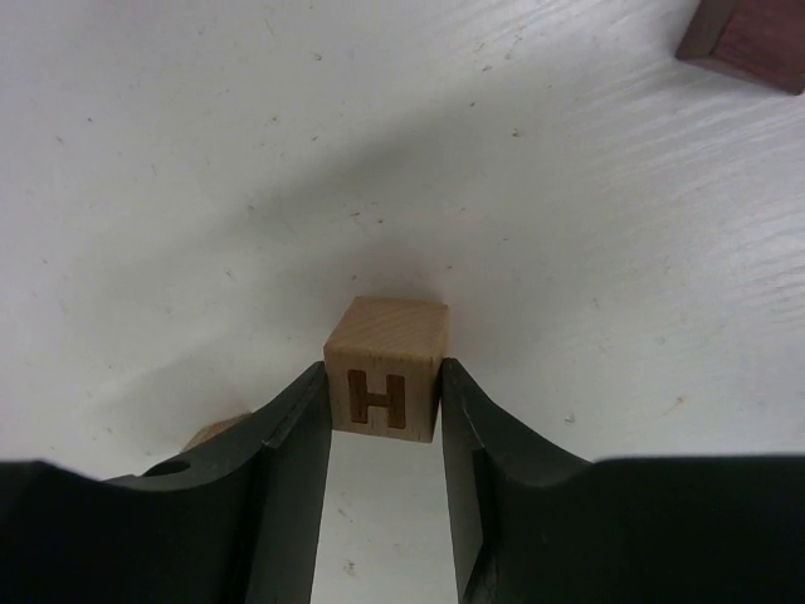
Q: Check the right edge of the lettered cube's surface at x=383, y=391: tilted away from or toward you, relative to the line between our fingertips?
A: Toward me
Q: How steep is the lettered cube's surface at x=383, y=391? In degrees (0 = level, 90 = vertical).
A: 4°
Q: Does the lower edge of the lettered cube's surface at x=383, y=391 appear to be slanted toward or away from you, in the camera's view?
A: Away from me
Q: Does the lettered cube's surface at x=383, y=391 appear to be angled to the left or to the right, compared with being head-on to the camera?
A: To the left
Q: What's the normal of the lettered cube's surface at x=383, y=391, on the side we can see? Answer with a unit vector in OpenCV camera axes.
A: [-0.17, 0.41, -0.89]
